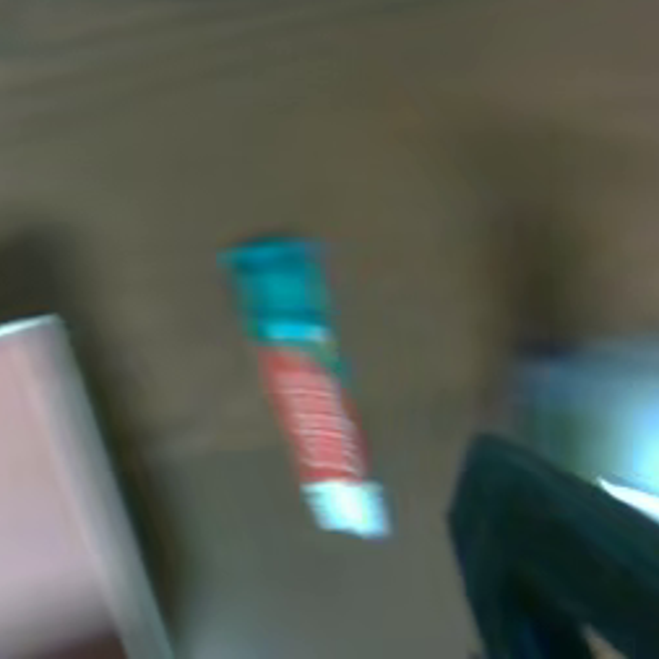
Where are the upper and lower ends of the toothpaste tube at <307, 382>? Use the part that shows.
<263, 238> and <354, 541>
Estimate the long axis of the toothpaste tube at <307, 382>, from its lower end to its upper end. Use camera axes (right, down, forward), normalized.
(-0.27, -0.96, 0.00)
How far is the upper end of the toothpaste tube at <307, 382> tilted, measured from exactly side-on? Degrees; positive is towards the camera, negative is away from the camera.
3
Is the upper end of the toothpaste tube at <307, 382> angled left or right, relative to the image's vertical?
Left.
